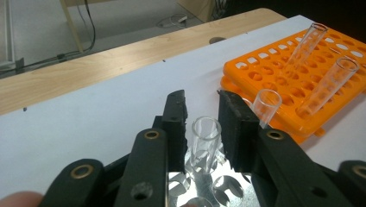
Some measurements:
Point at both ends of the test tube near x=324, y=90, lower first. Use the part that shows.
x=301, y=117 and x=352, y=59

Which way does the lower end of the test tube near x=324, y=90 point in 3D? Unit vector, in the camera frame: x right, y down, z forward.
(0.02, 0.61, 0.79)

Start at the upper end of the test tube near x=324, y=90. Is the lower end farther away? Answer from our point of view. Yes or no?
yes

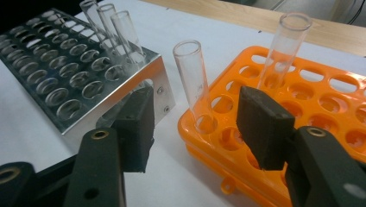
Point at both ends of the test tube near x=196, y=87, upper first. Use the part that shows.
x=184, y=40 and x=207, y=133

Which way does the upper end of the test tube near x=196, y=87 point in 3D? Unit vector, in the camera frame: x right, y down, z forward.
(-0.22, -0.61, -0.76)

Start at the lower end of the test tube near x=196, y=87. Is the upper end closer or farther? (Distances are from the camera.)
closer

